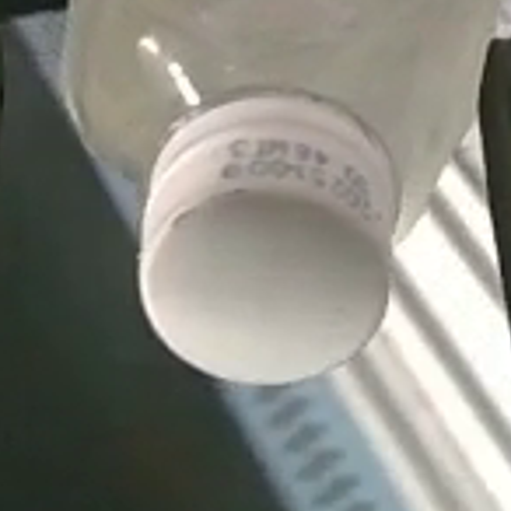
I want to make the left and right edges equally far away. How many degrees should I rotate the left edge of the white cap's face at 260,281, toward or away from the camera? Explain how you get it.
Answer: Normal (right, down, forward): (-0.02, 0.56, -0.83)
Result: Turn it toward the camera by 1 degree
